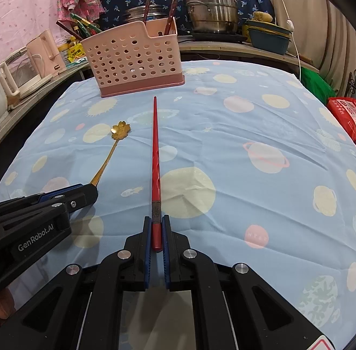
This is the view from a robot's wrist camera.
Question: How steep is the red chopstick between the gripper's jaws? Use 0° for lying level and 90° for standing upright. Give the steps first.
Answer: Ends: upper (x=155, y=96); lower (x=157, y=252)
Axis, lower to upper (right, down, forward): [-0.09, -0.76, 0.64]
Up: [-0.10, -0.62, -0.78]
Result: 1°

